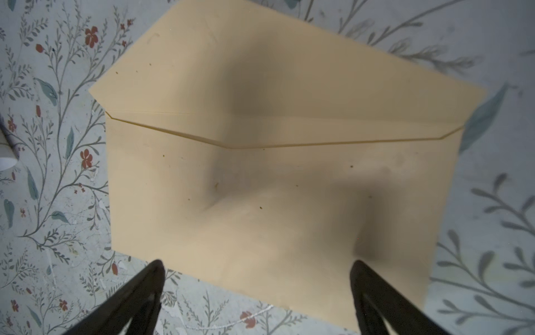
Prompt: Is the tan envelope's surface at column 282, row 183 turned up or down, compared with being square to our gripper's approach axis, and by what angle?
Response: 18 degrees up

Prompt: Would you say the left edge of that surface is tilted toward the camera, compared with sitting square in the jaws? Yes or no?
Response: No

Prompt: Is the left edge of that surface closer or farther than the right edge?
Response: Farther

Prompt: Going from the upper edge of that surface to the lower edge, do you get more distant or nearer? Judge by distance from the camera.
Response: More distant

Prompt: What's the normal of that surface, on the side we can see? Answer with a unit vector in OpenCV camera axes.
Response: [-0.25, 0.17, -0.95]

